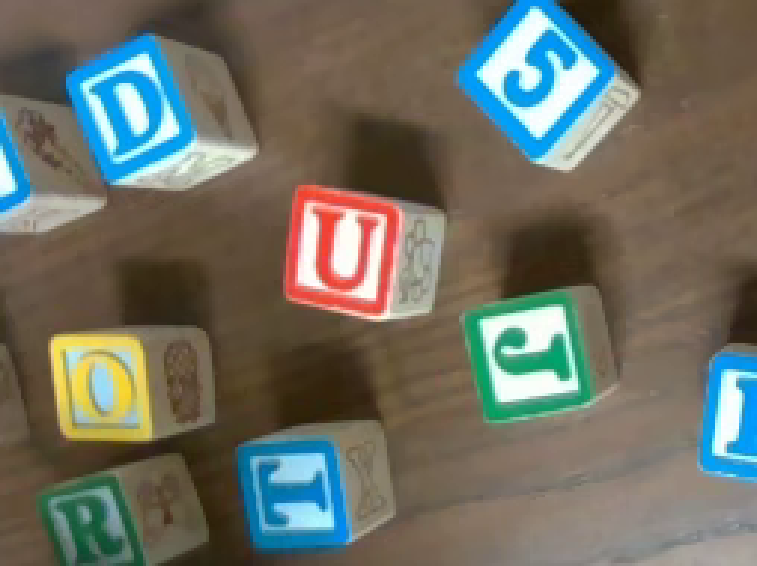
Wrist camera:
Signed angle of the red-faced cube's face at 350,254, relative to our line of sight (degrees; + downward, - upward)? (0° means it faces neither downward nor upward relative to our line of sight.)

1

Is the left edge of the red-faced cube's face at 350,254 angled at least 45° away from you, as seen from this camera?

No.

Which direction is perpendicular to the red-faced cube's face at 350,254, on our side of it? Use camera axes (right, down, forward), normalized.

(-0.46, 0.04, -0.89)

